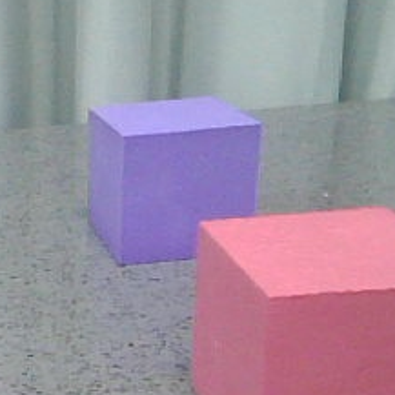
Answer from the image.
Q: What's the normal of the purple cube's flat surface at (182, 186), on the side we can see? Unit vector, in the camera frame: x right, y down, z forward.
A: x=0.32, y=0.32, z=-0.89
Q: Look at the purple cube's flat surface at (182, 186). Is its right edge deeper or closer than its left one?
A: deeper
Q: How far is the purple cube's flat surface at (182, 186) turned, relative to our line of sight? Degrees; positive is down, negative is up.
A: 19
